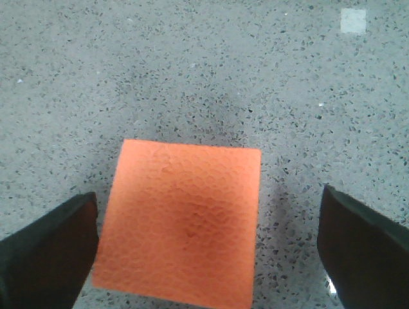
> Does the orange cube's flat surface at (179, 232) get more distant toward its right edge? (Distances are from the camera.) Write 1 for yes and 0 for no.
0
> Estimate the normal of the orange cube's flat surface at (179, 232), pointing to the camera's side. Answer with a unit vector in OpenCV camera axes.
x=-0.13, y=-0.31, z=-0.94
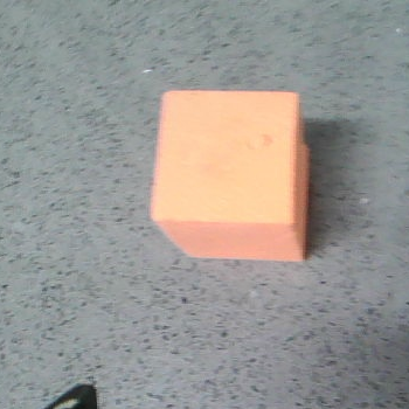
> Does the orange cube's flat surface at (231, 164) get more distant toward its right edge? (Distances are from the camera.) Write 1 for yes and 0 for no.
0
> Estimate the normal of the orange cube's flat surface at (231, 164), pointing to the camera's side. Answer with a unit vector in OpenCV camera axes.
x=-0.22, y=-0.33, z=-0.92
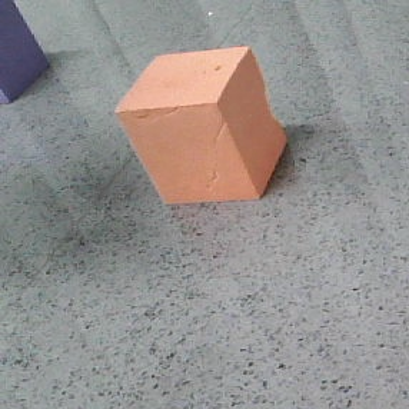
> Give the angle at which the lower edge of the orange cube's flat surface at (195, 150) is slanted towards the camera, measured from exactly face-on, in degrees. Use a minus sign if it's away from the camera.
-38
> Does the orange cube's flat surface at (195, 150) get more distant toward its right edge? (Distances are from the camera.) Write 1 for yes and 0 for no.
0
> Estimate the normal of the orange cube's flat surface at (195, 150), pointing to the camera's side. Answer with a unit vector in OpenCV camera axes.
x=-0.34, y=0.62, z=-0.70
